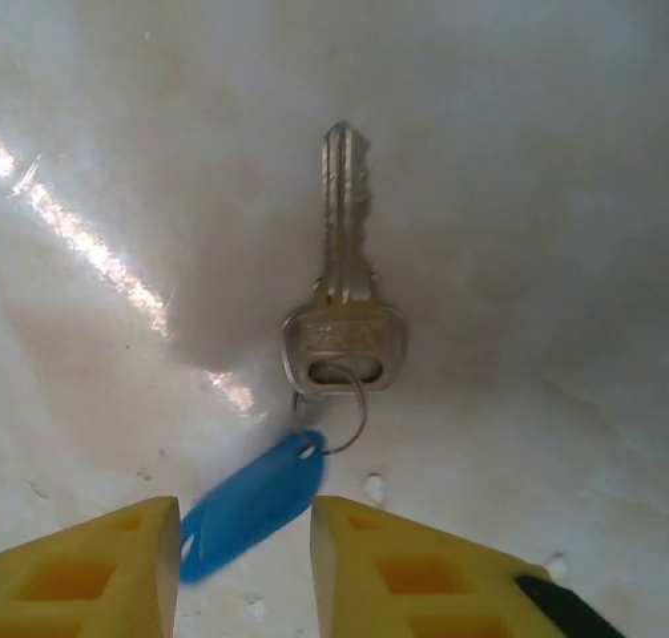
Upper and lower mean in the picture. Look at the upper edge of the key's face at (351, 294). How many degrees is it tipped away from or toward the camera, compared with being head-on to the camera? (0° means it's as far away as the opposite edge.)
toward the camera by 20 degrees
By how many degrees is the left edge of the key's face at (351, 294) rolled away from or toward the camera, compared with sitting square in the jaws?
away from the camera by 4 degrees
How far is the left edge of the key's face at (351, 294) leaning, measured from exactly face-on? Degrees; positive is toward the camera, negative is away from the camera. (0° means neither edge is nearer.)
8
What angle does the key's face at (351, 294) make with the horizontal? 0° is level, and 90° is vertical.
3 degrees
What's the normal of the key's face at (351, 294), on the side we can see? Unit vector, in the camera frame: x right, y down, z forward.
[0.09, 0.38, -0.92]
